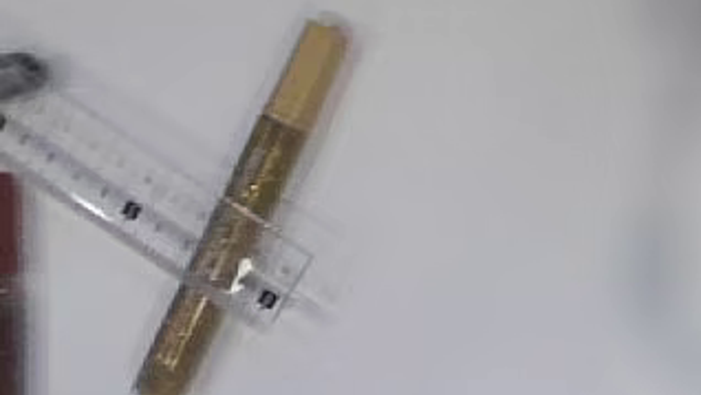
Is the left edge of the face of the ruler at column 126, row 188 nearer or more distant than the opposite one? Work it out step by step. Normal (right, down, forward): [-0.39, -0.04, -0.92]
Result: more distant
